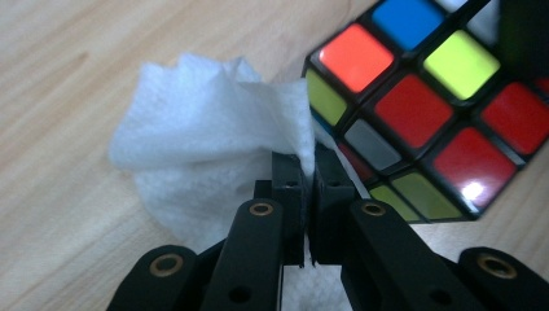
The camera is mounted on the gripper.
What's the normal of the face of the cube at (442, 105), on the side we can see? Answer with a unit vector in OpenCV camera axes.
(0.03, -0.23, -0.97)
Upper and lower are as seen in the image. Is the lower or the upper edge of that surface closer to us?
Lower.
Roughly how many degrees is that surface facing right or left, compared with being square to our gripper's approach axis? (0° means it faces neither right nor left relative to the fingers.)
2 degrees right.
